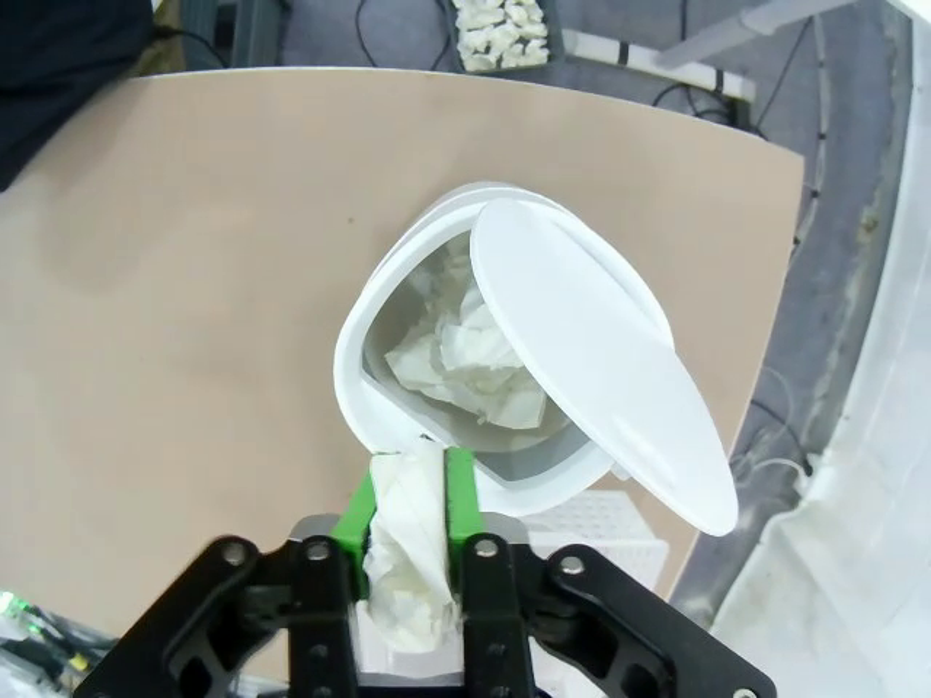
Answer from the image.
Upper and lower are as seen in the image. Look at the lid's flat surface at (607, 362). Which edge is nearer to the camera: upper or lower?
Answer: Lower
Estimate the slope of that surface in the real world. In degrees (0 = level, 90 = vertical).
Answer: 77°
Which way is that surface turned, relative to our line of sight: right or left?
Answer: Right
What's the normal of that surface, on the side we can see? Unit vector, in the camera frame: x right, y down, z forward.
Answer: (0.64, -0.60, -0.48)
